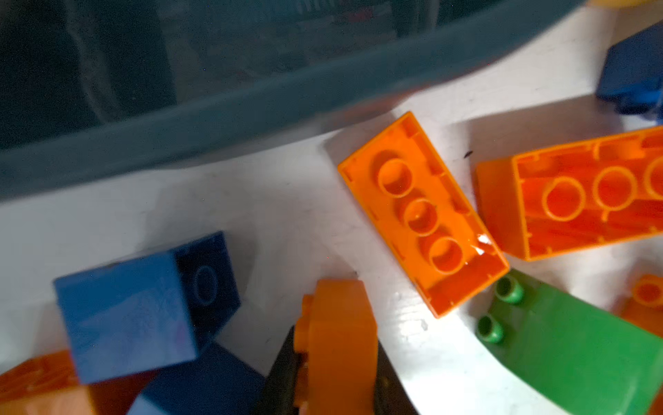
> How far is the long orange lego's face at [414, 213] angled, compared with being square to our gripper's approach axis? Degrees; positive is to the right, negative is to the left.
2
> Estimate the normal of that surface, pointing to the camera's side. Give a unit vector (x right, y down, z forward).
(0.04, 0.04, -1.00)
